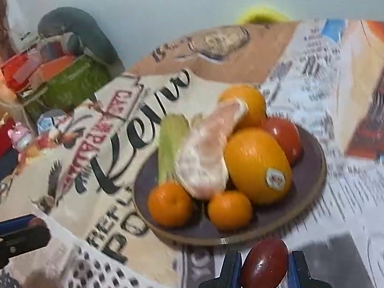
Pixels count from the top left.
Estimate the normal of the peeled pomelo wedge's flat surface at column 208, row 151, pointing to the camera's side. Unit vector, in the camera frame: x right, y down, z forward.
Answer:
(-0.14, -0.59, -0.80)
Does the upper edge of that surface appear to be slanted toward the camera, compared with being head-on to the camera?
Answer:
No.
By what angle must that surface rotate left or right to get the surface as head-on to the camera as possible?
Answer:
Turn it right by 6 deg.
